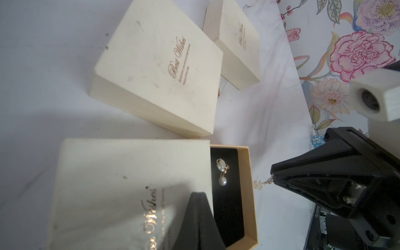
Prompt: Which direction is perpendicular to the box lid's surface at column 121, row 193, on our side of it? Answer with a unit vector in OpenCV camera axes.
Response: x=0.64, y=-0.18, z=-0.75

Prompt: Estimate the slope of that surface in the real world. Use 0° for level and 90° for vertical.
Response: 1 degree

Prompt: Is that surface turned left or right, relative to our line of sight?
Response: right

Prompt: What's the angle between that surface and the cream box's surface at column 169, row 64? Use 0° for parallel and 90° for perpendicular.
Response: 0 degrees

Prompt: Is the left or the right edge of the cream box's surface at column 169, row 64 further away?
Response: right

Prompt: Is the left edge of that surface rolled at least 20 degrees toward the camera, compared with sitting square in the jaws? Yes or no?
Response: yes

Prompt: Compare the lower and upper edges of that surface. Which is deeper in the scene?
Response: upper

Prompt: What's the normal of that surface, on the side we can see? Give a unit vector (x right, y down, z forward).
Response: x=0.64, y=-0.18, z=-0.75

